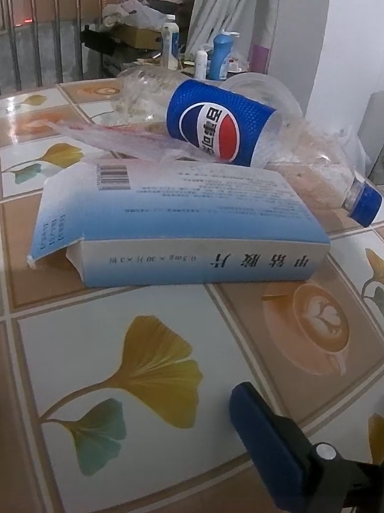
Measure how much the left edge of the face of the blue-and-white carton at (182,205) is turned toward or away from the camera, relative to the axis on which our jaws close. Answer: Away by 3°.
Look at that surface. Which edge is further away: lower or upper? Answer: Upper.
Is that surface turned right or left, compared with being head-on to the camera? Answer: Right.
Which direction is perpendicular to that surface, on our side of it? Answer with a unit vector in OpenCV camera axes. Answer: (0.20, -0.65, -0.73)
